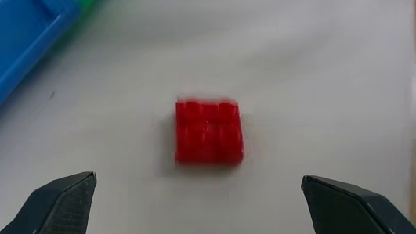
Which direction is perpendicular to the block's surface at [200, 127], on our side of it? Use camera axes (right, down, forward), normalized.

x=0.10, y=-0.53, z=-0.84

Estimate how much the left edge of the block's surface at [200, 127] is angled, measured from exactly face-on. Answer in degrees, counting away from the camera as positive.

-5

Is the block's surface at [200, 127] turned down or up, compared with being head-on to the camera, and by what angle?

Up by 30 degrees

